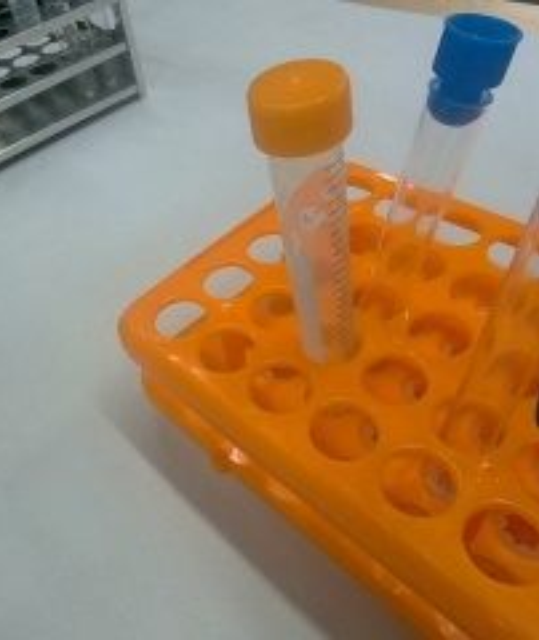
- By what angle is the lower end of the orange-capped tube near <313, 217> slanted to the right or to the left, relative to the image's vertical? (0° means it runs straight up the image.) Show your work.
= Ends: lower <331, 362>; upper <294, 61>
Result: 7° right
